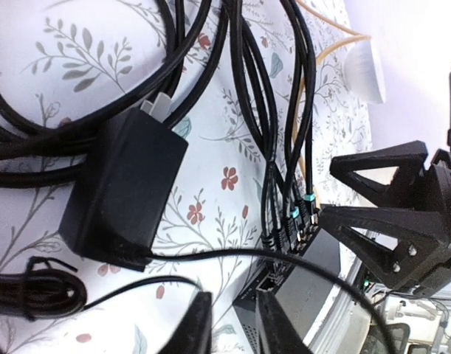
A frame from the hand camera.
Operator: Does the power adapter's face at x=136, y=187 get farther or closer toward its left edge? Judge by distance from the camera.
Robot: closer
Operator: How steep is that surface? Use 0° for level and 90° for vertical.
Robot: 5 degrees
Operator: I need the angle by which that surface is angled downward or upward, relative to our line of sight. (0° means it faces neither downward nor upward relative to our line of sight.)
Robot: down by 8 degrees
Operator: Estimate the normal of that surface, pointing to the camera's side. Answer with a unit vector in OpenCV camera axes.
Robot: (0.75, 0.08, -0.66)
